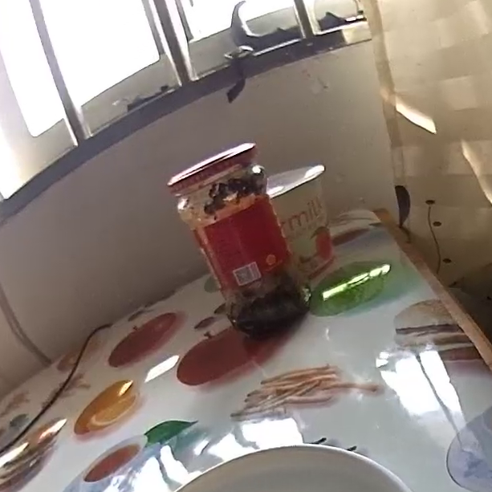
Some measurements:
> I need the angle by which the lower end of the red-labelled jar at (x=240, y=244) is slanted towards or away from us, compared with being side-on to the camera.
Away by 13 deg.
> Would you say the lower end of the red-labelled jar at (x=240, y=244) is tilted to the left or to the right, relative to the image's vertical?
Right.
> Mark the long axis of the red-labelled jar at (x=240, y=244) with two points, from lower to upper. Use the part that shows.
(x=278, y=330) and (x=206, y=159)
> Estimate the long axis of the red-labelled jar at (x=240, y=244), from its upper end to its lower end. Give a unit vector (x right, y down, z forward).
[0.40, 0.89, 0.22]
